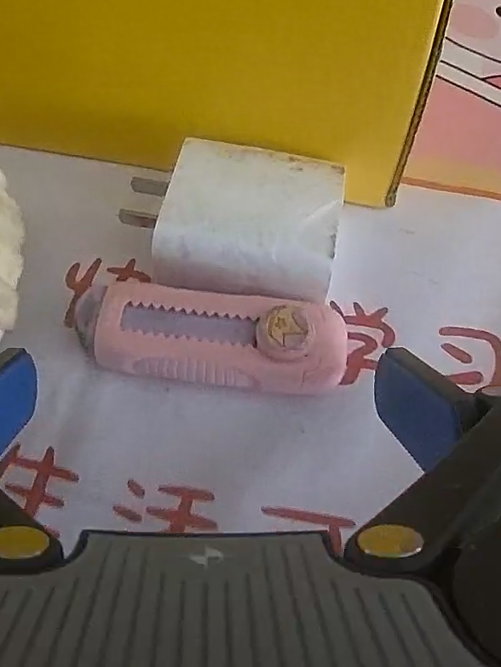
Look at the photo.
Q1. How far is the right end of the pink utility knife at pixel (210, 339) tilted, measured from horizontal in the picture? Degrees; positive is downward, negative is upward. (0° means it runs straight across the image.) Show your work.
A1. Ends: right (346, 354); left (74, 319)
Result: 7

